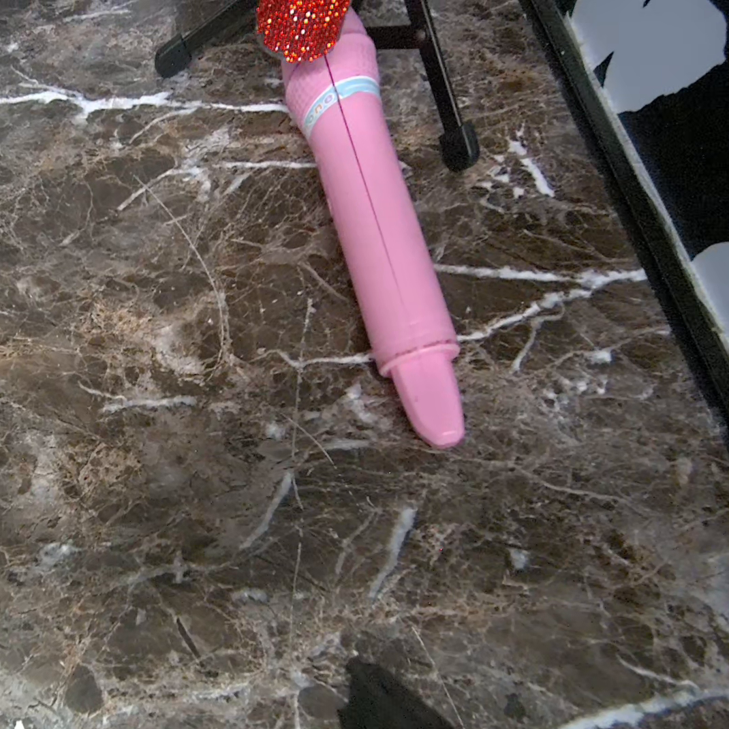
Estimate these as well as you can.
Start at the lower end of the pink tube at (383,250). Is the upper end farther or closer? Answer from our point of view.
Farther.
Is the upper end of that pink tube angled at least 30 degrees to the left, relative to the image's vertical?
No.
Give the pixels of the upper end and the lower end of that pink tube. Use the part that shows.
(318,33) and (442,448)
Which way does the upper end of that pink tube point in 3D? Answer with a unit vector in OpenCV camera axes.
x=-0.26, y=-0.93, z=0.26
